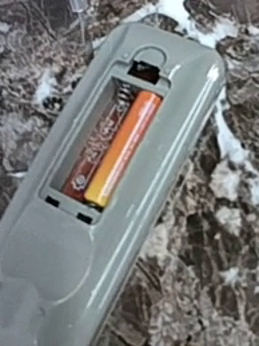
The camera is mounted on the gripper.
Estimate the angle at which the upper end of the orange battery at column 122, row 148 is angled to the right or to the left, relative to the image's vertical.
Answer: 27° right
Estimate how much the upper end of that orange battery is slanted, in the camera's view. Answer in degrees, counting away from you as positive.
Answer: 13
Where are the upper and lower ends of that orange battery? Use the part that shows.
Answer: column 151, row 91 and column 93, row 205
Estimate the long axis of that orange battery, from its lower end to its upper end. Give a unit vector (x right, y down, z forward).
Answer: [0.44, -0.88, 0.19]
